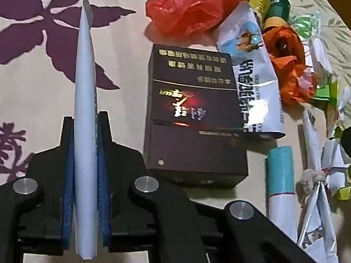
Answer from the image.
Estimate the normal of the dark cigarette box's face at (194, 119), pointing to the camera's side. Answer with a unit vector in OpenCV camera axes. [0.25, -0.49, -0.84]
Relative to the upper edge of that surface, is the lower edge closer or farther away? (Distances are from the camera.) Closer
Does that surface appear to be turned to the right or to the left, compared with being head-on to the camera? To the right
